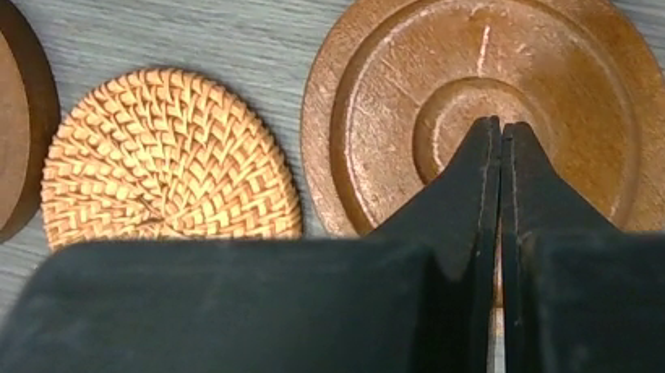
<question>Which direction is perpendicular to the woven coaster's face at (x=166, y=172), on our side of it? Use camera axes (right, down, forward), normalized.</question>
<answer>(-0.47, 0.26, -0.84)</answer>
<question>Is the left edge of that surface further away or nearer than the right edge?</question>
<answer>further away</answer>
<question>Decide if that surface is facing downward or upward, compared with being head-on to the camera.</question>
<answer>down</answer>
